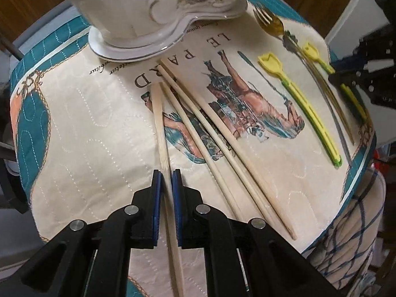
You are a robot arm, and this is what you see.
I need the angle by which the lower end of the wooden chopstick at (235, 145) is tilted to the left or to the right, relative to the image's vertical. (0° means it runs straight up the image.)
36 degrees to the right
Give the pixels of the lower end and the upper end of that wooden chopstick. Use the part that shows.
(295, 239) and (162, 58)
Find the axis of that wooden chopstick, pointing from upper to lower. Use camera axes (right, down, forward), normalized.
[0.59, 0.80, -0.10]
